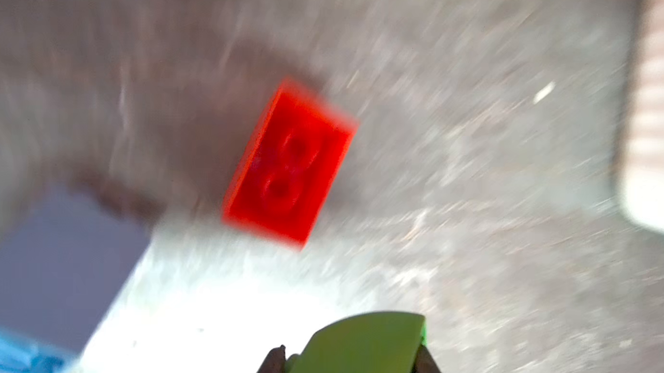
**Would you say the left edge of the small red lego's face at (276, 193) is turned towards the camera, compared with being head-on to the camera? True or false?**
true

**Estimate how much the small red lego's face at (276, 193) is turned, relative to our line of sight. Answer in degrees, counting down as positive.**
11

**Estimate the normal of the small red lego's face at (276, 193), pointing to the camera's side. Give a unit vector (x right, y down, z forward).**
[0.33, 0.16, -0.93]

